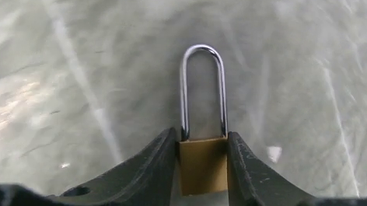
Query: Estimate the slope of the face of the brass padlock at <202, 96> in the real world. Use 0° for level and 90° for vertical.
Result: 0 deg
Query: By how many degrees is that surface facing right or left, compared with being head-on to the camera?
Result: 15 deg right
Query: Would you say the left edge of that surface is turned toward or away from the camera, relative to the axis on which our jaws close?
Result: Toward
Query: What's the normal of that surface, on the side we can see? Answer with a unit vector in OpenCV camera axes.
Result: [0.20, 0.09, -0.98]
